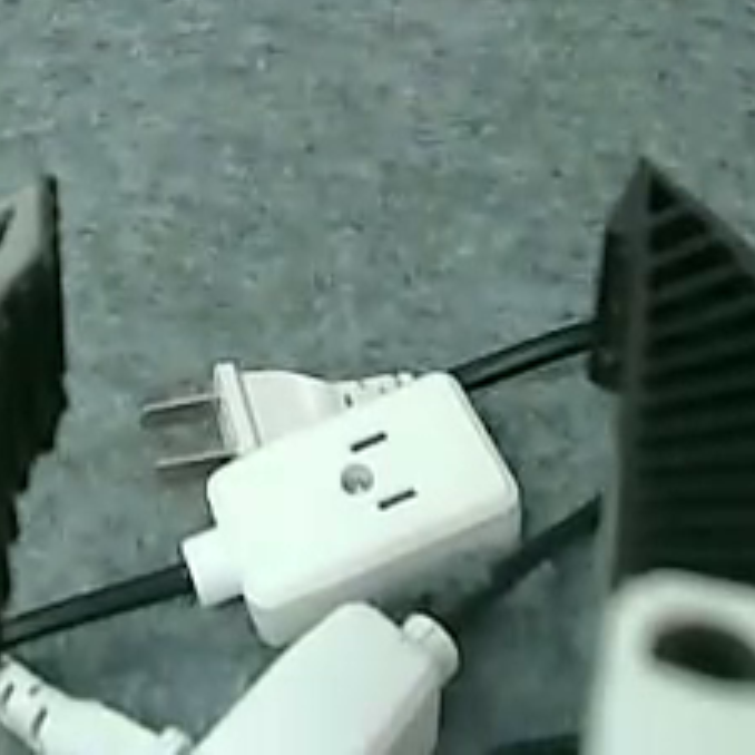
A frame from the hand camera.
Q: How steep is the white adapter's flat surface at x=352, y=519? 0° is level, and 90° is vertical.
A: 8°.
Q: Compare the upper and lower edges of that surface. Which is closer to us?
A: Lower.
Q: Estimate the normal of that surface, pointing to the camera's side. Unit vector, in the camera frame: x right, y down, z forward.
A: (-0.10, -0.55, -0.83)
